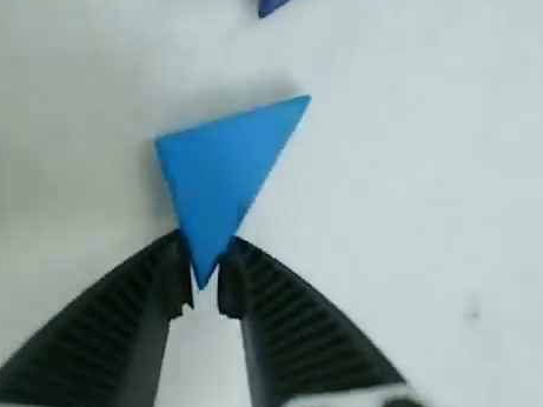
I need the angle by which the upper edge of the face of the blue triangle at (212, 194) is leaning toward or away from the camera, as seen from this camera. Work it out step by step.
Normal (right, down, forward): [0.12, 0.27, -0.96]
Result: 15 degrees toward
